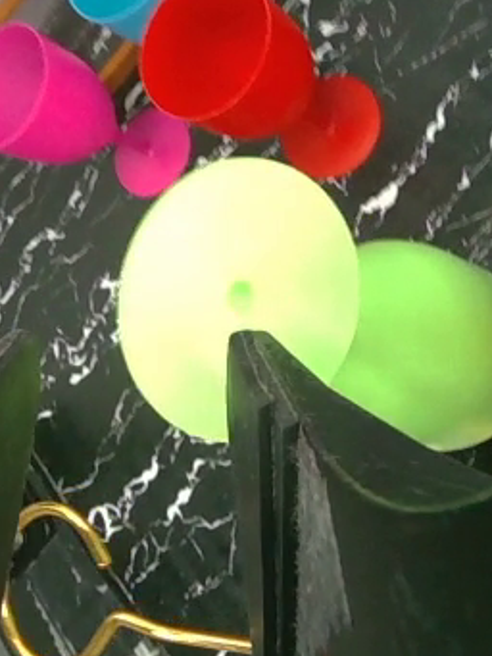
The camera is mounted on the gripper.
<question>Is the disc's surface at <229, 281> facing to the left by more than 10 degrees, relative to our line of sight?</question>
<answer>Yes.</answer>
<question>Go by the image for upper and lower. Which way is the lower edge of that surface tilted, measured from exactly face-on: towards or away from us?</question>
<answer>Towards.</answer>
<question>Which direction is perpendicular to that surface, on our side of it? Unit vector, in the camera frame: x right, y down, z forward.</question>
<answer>[-0.52, -0.09, -0.85]</answer>
